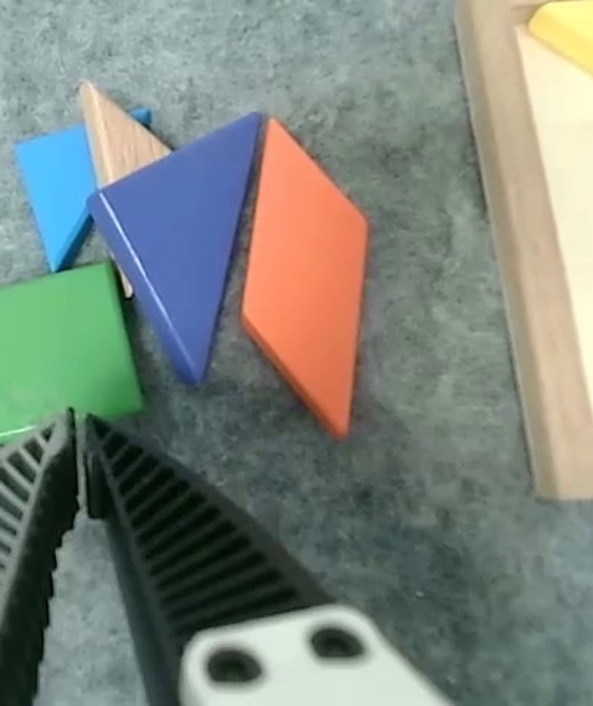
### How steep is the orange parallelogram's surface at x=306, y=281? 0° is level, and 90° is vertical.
2 deg.

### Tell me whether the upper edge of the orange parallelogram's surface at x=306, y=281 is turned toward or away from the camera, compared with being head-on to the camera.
Away.

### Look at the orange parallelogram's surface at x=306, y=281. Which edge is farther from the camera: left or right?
Right.

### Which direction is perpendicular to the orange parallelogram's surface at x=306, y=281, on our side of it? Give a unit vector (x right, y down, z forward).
x=0.14, y=-0.20, z=-0.97

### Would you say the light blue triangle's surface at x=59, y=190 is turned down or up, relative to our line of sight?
Up.

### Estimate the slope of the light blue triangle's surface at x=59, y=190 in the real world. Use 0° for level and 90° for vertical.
3 deg.

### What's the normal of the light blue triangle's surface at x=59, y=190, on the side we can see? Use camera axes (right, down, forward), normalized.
x=0.11, y=-0.17, z=-0.98

